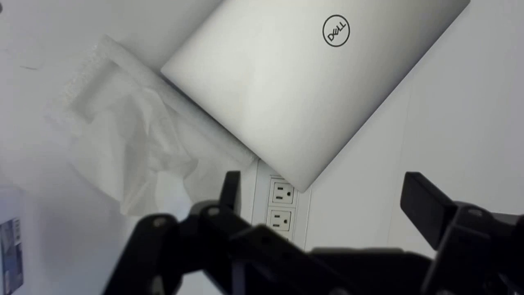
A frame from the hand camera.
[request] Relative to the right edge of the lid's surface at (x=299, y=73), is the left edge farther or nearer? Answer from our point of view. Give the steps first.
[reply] Normal (right, down, forward): [0.16, 0.10, -0.98]
Result: nearer
